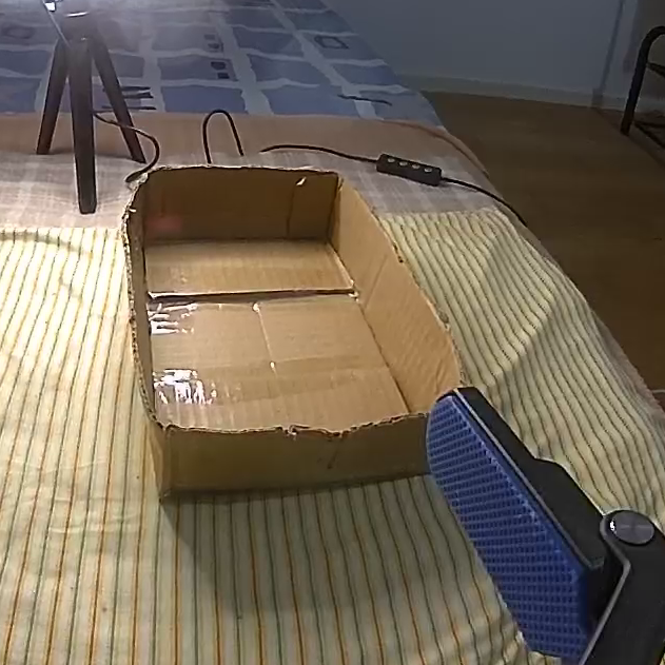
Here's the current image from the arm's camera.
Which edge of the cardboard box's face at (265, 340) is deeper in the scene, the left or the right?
Right.
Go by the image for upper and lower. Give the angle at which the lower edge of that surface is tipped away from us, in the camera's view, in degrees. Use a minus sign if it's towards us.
-48
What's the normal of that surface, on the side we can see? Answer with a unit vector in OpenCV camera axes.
x=0.17, y=-0.75, z=-0.64
